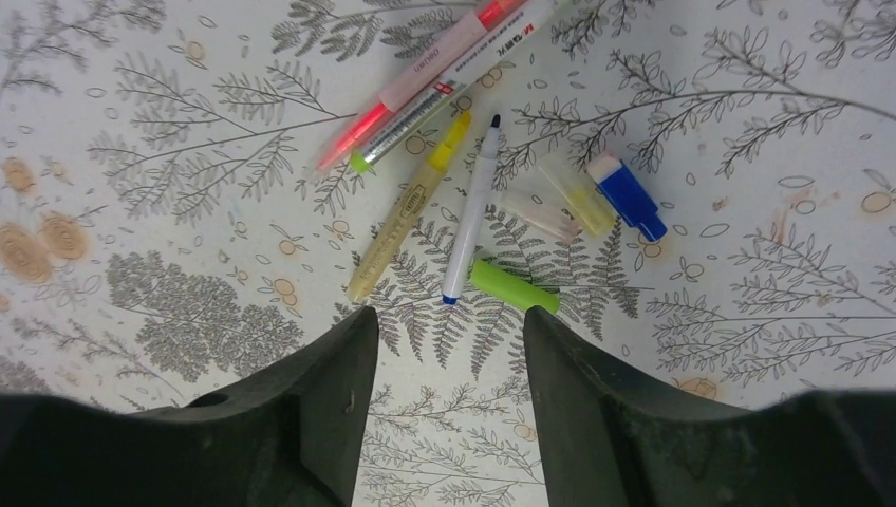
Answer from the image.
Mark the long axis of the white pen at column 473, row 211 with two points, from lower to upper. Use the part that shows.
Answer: column 449, row 304 and column 498, row 115
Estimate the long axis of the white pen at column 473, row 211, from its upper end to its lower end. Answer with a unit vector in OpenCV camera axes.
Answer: (-0.22, 0.88, 0.42)
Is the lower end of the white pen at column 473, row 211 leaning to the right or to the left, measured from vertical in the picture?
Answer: Left.
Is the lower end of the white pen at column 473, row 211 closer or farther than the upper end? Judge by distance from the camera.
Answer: Farther.
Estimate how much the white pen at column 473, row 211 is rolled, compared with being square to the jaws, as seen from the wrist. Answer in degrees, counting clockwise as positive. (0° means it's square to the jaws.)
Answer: 14
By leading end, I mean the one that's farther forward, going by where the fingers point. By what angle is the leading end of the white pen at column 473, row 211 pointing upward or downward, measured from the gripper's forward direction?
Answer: Up by 66 degrees.
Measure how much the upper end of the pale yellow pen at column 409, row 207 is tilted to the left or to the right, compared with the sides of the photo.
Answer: Right by 33 degrees.
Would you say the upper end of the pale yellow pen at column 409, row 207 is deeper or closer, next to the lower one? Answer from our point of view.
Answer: Closer.
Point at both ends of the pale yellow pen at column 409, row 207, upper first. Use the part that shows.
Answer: column 471, row 113 and column 350, row 300
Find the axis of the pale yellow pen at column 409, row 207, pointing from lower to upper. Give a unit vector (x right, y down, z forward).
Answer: (0.54, -0.74, -0.41)
